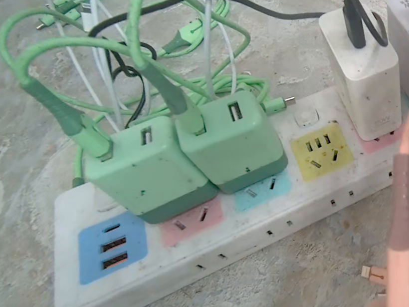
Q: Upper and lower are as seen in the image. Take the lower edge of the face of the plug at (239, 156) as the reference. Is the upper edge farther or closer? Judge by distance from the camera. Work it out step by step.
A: Normal (right, down, forward): (0.13, 0.74, -0.66)
Result: closer
